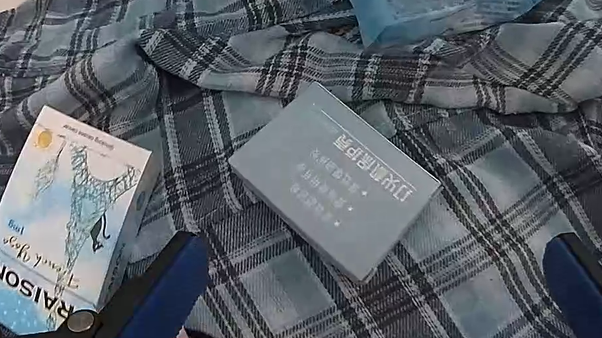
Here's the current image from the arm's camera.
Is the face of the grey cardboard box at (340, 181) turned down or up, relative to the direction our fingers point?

Up

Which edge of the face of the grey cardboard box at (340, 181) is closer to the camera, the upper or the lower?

Lower

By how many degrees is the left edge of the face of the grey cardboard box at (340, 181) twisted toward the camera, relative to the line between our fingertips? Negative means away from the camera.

8

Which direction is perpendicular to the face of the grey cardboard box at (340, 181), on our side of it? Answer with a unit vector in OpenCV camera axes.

(-0.02, -0.32, -0.95)

